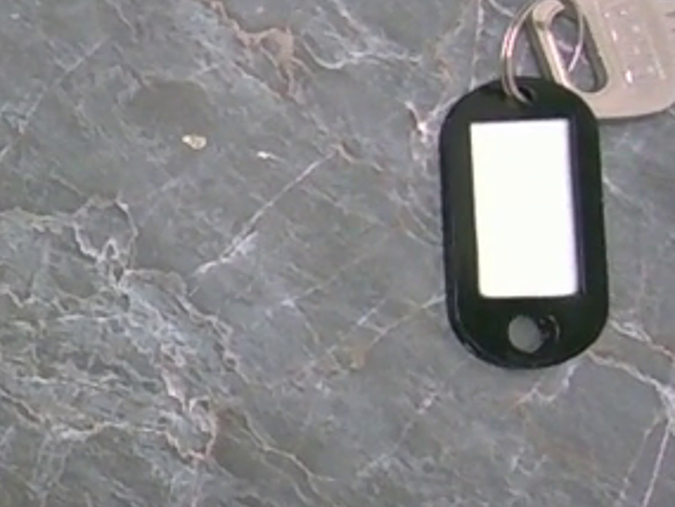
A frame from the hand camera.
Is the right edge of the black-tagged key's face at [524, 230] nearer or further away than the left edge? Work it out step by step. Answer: Normal (right, down, forward): x=0.45, y=-0.21, z=-0.87
Result: Further away
